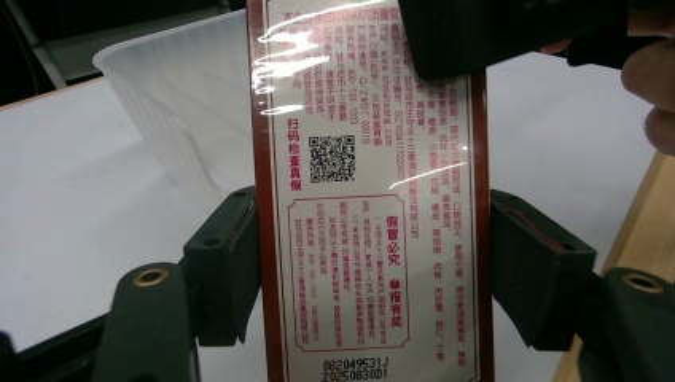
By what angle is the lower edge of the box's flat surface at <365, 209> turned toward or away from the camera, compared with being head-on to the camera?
7° away from the camera
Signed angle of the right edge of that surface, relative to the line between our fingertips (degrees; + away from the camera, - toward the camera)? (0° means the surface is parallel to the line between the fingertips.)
0
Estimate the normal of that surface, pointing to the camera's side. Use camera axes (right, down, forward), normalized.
(0.00, 0.07, -1.00)
